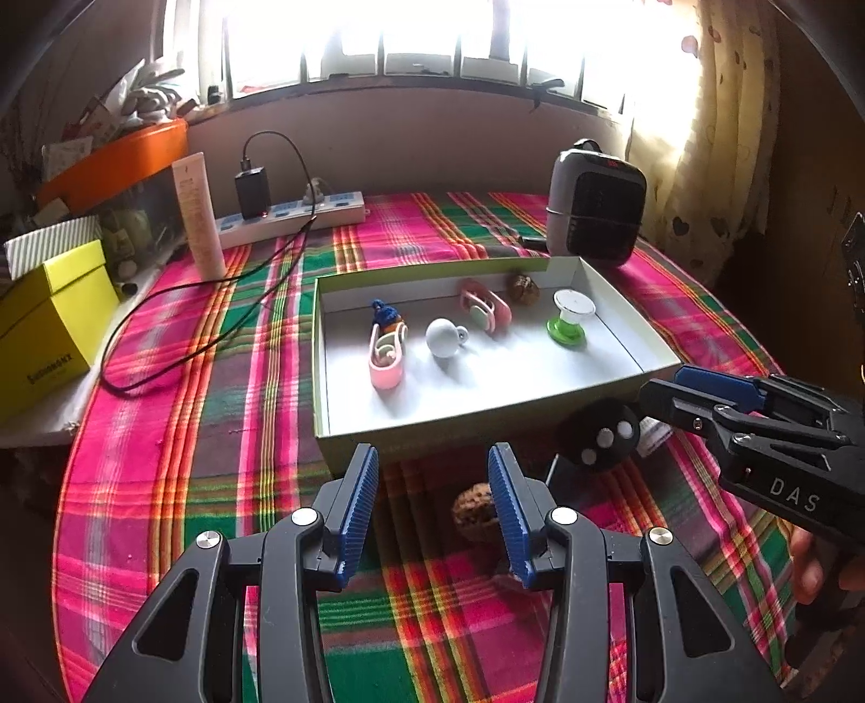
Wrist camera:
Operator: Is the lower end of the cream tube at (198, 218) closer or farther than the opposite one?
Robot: farther
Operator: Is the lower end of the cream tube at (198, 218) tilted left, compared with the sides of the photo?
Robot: no
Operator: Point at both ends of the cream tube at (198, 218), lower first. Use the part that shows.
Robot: (216, 280) and (186, 156)
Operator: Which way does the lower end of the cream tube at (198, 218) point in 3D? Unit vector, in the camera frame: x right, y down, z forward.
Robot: x=0.01, y=0.78, z=0.62
